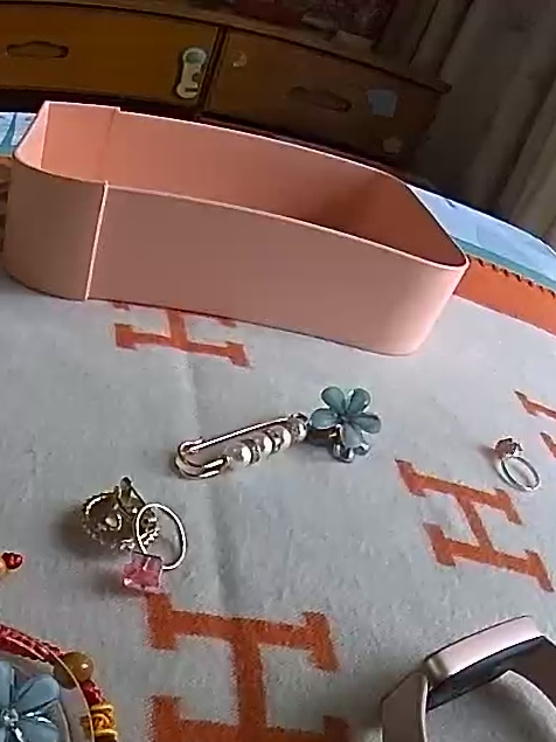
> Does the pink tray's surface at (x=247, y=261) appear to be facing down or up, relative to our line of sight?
Down.
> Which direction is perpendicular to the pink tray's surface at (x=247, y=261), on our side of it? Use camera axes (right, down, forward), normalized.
x=0.12, y=0.57, z=-0.81
